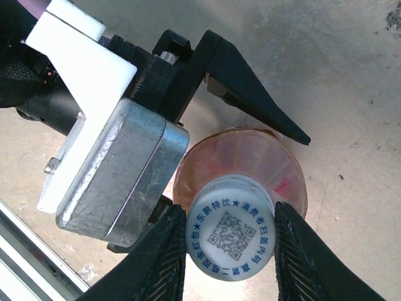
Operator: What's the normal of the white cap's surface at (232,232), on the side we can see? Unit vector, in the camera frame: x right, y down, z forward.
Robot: (-0.08, 0.11, -0.99)
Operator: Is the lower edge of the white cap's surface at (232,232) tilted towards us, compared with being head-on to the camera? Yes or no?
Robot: no
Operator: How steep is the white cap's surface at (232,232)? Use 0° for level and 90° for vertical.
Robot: 5 degrees
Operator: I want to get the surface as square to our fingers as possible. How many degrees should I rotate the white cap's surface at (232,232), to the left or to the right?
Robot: turn it 2 degrees to the left
